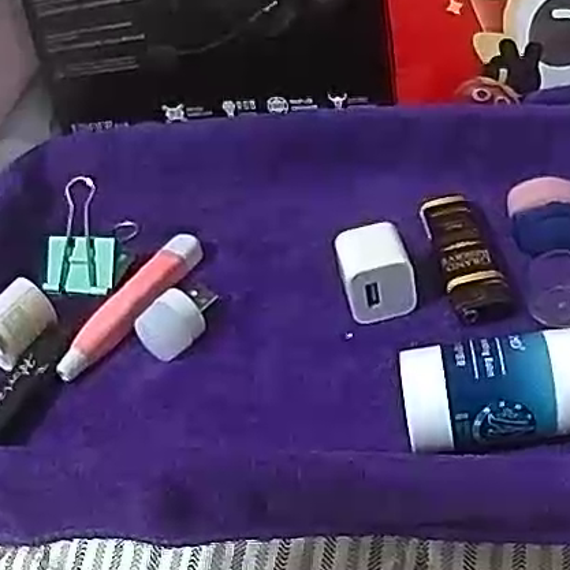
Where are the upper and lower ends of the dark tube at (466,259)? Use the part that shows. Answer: (442,194) and (490,323)
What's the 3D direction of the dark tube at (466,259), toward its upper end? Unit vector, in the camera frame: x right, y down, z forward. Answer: [-0.08, -0.64, 0.76]
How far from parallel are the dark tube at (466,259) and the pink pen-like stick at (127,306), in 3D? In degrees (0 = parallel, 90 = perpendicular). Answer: 44°
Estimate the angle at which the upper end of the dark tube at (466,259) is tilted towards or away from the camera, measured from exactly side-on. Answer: 49° away from the camera
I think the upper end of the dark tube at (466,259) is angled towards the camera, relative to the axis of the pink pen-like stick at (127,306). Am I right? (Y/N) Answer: N
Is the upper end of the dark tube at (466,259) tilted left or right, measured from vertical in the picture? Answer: Left
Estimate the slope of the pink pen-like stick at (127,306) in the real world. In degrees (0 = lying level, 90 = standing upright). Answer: 2°
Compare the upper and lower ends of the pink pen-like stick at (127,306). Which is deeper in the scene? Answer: The upper end
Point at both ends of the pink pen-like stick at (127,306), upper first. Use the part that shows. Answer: (196,239) and (60,376)
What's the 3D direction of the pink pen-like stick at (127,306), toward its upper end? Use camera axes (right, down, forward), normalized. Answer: [0.61, -0.63, 0.48]
